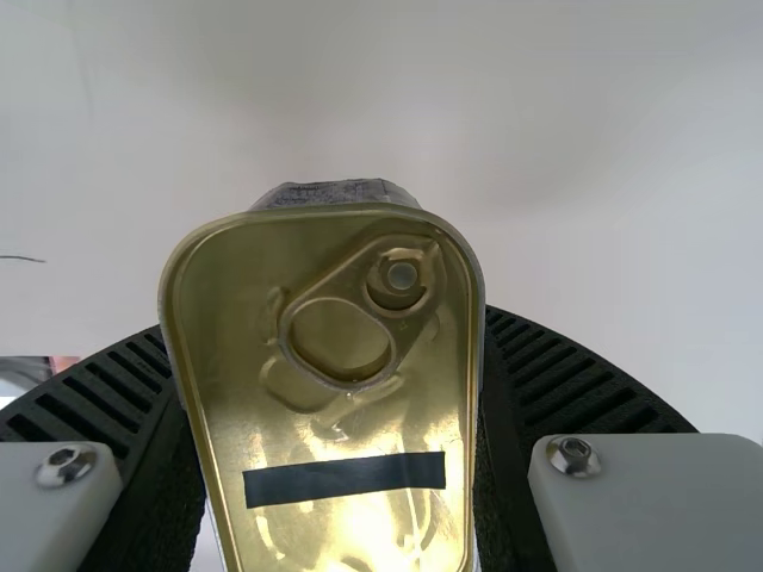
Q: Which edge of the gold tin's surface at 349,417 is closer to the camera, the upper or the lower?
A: upper
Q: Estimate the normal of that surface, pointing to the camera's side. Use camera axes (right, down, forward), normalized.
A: [0.06, 0.24, -0.97]
